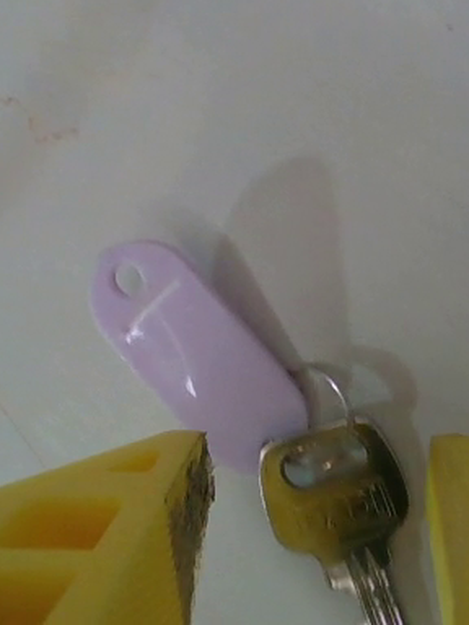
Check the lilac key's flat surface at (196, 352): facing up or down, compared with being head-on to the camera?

Down.

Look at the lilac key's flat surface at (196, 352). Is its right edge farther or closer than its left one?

Closer.

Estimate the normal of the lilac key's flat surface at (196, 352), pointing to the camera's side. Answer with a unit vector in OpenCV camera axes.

[-0.45, 0.09, -0.89]

